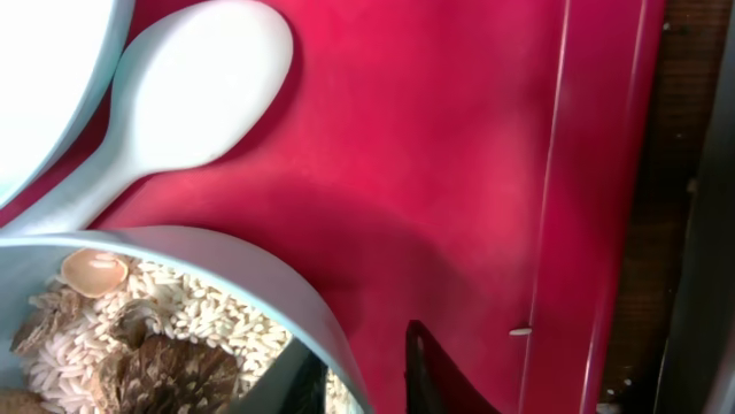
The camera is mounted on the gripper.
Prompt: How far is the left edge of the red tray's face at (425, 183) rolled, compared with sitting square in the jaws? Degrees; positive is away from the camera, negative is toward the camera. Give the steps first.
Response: Normal (right, down, forward): (0.02, 0.22, -0.98)
Line between the fingertips: (1.00, 0.01, 0.00)
Result: -1

